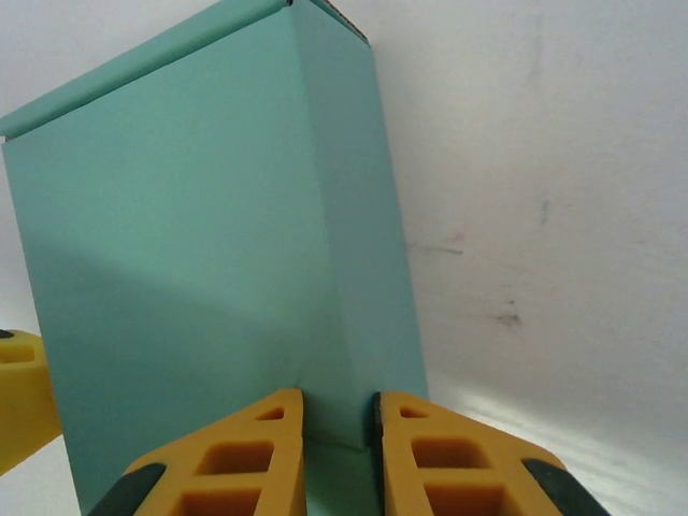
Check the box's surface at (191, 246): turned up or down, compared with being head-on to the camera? Down.
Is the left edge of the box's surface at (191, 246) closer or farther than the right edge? Farther.
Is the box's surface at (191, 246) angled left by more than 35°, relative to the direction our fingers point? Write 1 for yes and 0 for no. 0
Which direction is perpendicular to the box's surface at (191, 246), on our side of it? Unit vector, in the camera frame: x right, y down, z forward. (-0.43, 0.15, -0.89)
